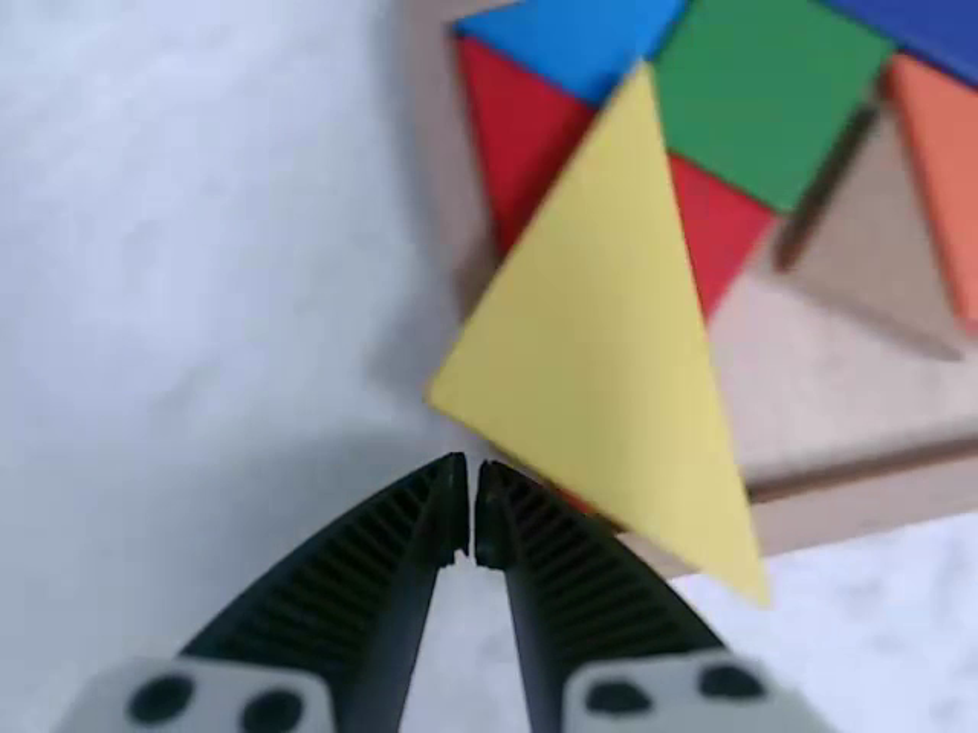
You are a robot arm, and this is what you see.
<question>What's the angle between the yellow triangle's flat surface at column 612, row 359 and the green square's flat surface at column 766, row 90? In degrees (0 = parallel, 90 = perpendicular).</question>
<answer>6°</answer>
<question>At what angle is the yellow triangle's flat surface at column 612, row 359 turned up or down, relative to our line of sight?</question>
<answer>1° up</answer>
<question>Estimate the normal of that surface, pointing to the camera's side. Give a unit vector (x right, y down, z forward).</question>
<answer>(-0.03, -0.01, -1.00)</answer>
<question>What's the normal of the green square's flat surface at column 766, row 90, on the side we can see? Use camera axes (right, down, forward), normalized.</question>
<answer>(-0.13, -0.01, -0.99)</answer>
